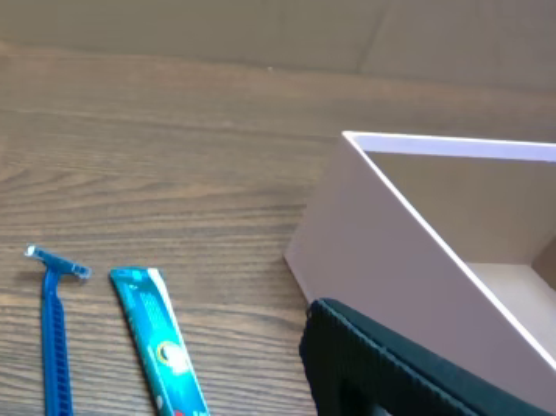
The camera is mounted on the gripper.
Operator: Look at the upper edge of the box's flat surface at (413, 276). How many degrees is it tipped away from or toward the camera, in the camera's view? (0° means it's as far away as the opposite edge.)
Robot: 0 deg
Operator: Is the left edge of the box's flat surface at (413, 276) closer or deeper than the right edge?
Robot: deeper
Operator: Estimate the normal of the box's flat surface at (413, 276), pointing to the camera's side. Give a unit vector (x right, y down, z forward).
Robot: x=-0.89, y=-0.05, z=-0.45
